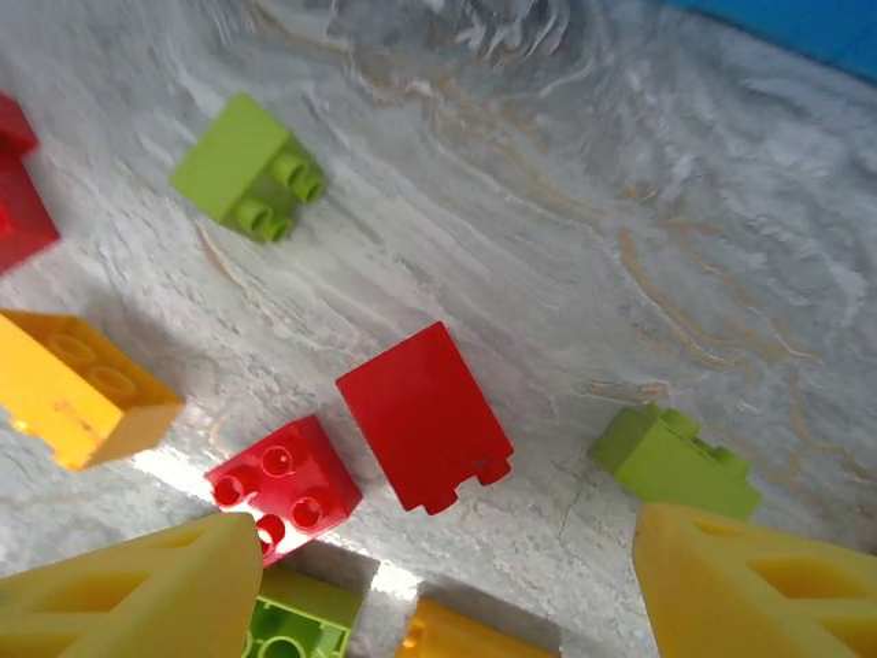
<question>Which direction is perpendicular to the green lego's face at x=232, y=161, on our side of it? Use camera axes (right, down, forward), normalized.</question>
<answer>[-0.08, -0.04, -1.00]</answer>
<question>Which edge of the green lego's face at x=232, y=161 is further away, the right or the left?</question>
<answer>Left</answer>
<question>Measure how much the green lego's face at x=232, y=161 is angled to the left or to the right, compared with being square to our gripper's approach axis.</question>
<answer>5° left</answer>
